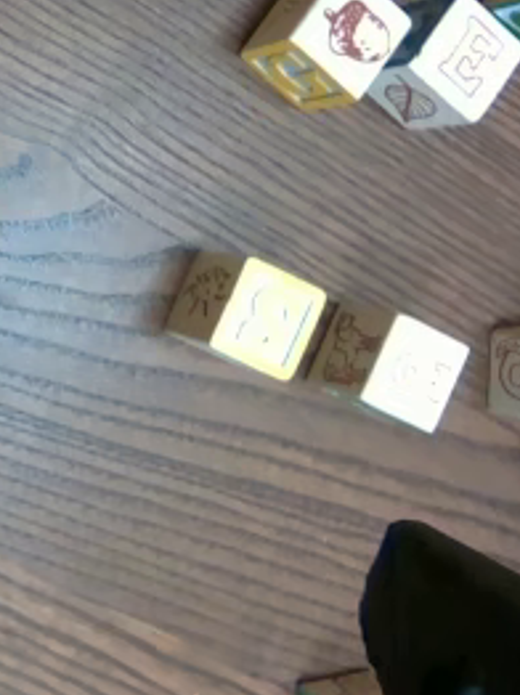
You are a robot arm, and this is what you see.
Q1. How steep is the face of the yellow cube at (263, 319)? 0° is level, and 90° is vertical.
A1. 1°

